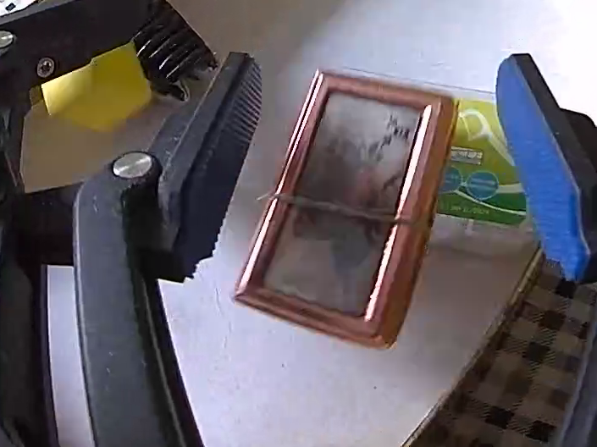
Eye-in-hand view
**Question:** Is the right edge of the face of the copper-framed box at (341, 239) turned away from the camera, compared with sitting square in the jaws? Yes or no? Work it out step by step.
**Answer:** Normal (right, down, forward): x=-0.30, y=0.31, z=-0.90
Line between the fingertips: x=0.99, y=0.04, z=-0.14
Result: No.

